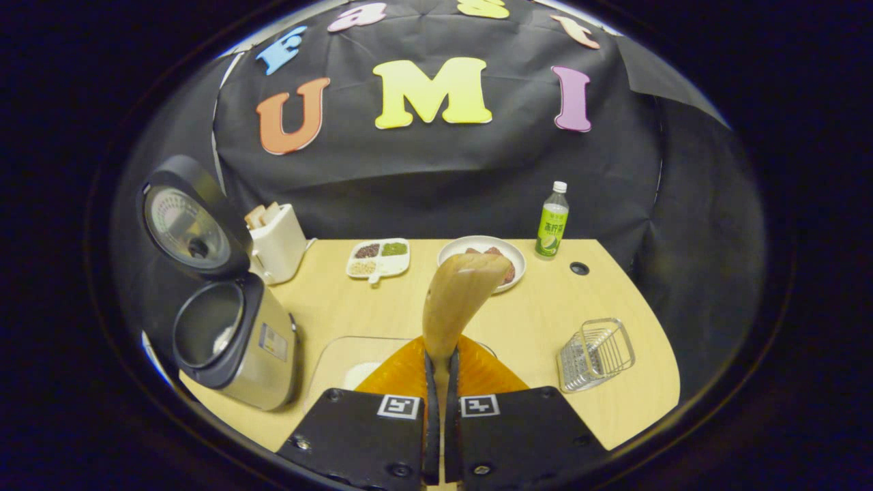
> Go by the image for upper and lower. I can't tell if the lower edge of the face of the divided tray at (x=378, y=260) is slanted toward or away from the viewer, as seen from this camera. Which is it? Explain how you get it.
Normal (right, down, forward): (-0.05, -0.82, -0.57)
Result: Toward
